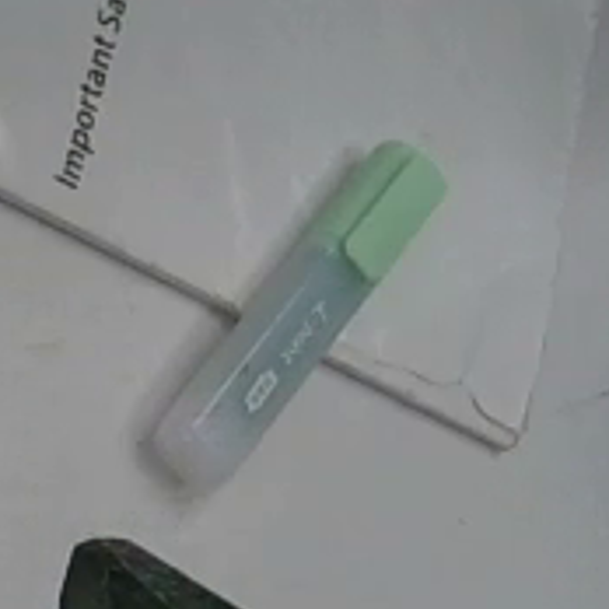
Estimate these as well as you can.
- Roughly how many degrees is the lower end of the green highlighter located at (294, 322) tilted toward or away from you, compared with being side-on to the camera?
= 33° toward me
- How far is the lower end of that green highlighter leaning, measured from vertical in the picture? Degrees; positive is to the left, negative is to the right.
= 37
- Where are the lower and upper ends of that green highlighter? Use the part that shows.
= (174, 478) and (422, 153)
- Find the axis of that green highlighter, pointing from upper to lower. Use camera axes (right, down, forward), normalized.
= (-0.49, 0.69, -0.54)
